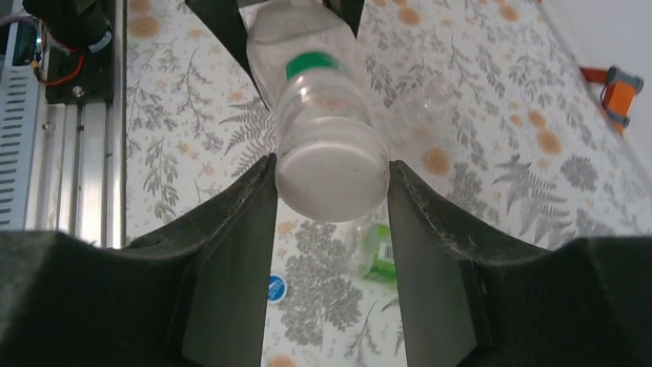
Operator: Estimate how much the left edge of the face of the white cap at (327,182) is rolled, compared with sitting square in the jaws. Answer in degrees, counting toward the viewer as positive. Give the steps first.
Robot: Normal (right, down, forward): [-0.03, 0.66, -0.75]
Line between the fingertips: [1.00, 0.01, -0.03]
Result: 0
